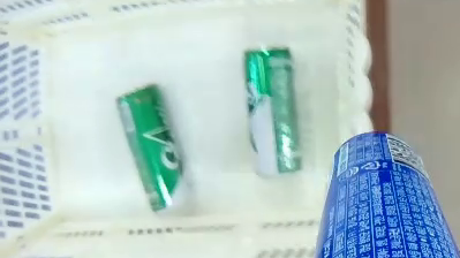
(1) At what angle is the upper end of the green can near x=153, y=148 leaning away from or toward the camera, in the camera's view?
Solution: 1° away.
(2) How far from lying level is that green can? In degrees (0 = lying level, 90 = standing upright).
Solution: 1°.
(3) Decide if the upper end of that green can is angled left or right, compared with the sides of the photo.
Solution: Left.
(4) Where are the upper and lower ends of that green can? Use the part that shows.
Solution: x=137, y=88 and x=171, y=206
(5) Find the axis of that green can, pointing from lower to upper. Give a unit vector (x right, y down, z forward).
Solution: (-0.28, -0.96, 0.01)
